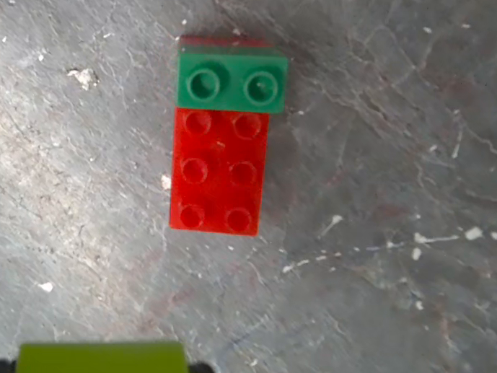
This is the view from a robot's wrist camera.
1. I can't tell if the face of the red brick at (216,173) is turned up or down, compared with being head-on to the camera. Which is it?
down
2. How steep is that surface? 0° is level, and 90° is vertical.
3°
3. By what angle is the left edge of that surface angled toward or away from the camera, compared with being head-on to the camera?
6° toward
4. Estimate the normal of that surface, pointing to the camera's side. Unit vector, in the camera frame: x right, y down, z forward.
x=0.15, y=0.40, z=-0.90
